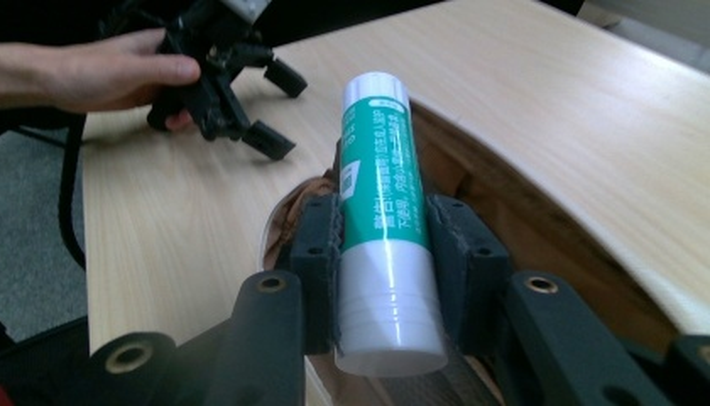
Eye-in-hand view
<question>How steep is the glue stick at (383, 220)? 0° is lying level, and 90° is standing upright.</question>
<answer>5°</answer>
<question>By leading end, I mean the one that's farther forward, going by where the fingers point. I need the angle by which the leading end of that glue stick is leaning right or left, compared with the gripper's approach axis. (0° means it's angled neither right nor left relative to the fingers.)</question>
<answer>right by 1°</answer>
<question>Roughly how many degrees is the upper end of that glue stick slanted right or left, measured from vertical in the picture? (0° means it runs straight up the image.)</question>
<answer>left by 2°</answer>
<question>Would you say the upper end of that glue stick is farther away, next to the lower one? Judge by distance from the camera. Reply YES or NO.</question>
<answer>YES</answer>
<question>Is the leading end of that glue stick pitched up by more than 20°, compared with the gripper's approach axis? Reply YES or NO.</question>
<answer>YES</answer>
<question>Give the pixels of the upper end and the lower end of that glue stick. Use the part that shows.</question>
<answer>(377, 71) and (389, 376)</answer>
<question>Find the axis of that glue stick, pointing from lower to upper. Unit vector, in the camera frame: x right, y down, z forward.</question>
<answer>(0.01, -0.82, 0.58)</answer>
